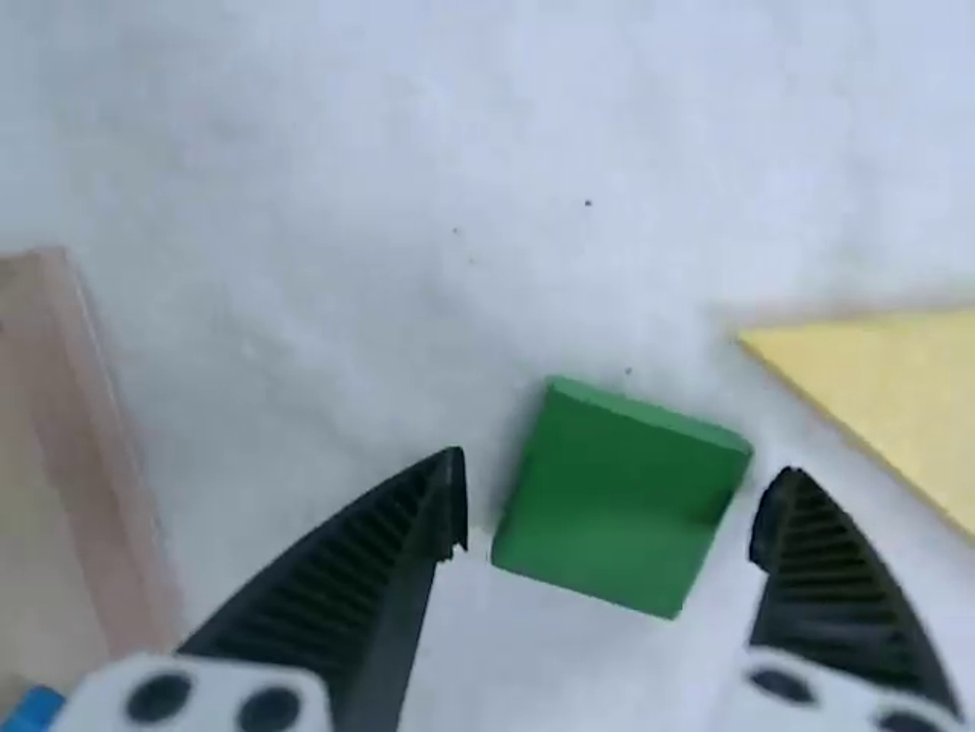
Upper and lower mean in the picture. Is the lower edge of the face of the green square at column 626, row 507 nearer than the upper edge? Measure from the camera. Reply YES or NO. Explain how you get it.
Normal (right, down, forward): (-0.08, 0.30, -0.95)
Result: NO

